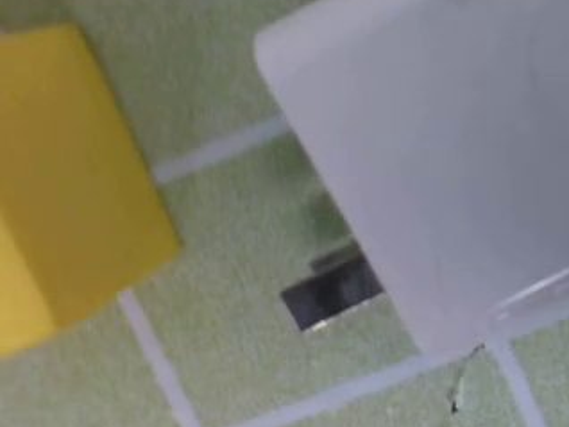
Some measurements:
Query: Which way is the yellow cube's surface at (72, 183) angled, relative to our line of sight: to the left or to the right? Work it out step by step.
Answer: Normal (right, down, forward): (0.86, -0.31, -0.40)
Result: Right.
